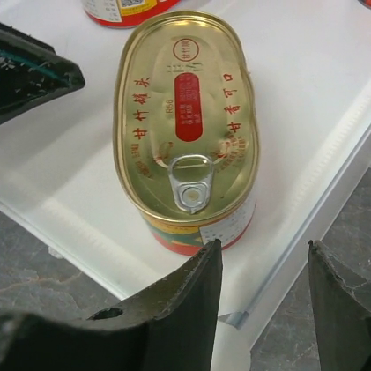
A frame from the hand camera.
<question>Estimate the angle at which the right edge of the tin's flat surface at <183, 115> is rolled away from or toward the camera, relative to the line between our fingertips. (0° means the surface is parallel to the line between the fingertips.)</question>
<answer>Away from the camera by 3°.</answer>
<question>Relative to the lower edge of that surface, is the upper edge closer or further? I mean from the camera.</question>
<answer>Further.</answer>
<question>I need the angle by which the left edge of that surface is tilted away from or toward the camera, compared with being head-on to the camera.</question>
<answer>Away from the camera by 10°.</answer>
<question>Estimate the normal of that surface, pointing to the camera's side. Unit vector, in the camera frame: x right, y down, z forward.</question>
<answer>x=-0.16, y=-0.37, z=-0.92</answer>
